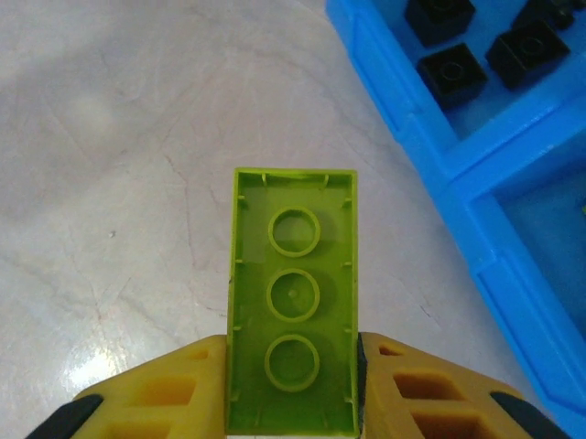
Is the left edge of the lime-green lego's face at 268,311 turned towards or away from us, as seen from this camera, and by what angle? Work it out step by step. Normal (right, down, forward): [-0.01, -0.20, -0.98]
Result: 4° away from us.
